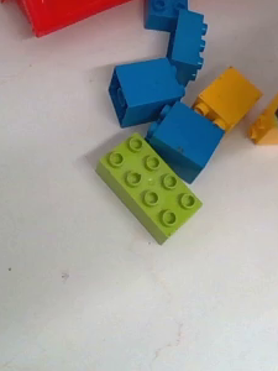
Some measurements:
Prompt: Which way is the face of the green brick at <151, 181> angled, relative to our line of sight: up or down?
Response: up

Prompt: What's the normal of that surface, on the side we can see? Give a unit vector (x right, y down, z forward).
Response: (0.09, -0.25, -0.96)

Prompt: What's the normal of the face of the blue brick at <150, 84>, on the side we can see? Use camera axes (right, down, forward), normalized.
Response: (0.18, -0.32, -0.93)

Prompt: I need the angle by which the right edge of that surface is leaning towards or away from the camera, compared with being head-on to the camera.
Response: 13 degrees away

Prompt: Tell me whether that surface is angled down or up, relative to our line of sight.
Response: up

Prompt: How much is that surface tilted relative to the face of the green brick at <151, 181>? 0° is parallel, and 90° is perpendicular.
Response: 7 degrees

